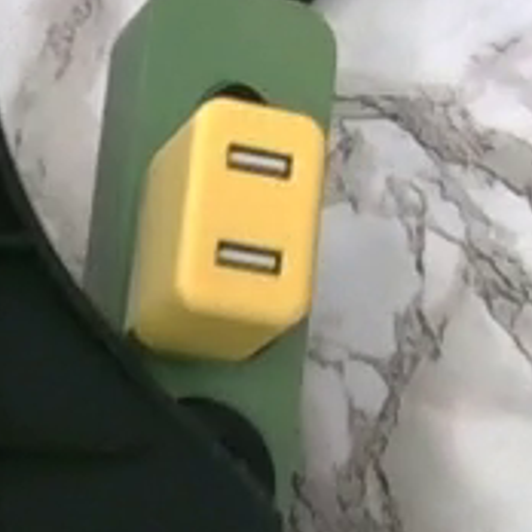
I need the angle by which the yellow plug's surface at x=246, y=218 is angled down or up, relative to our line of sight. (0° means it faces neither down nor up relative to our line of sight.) up by 14°
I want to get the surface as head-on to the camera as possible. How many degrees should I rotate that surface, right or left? turn it left by 18°
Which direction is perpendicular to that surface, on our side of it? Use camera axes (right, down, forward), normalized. [0.32, -0.19, -0.93]
